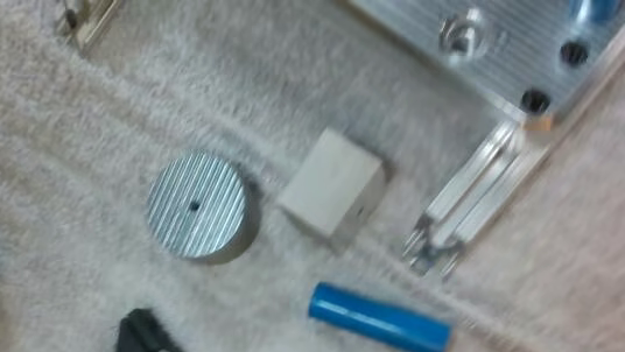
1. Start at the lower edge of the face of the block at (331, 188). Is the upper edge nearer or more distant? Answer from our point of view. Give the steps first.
Normal (right, down, forward): x=-0.17, y=-0.29, z=-0.94
Result: more distant
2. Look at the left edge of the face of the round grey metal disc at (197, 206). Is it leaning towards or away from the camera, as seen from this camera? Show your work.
Normal (right, down, forward): x=-0.17, y=-0.26, z=-0.95
Result: away
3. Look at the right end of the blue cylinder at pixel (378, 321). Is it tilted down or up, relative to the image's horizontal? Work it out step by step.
Ends: right (447, 346); left (311, 297)
Result: down
